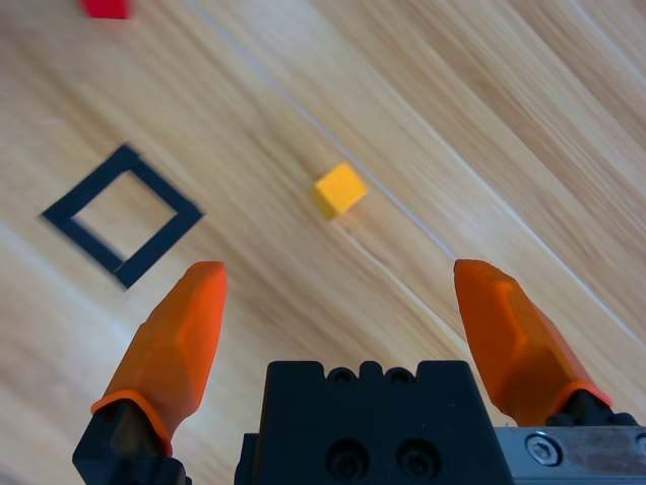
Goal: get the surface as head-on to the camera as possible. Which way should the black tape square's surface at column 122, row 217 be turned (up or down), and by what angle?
turn it 12° down
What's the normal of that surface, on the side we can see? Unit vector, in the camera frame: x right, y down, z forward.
[0.25, -0.15, -0.96]
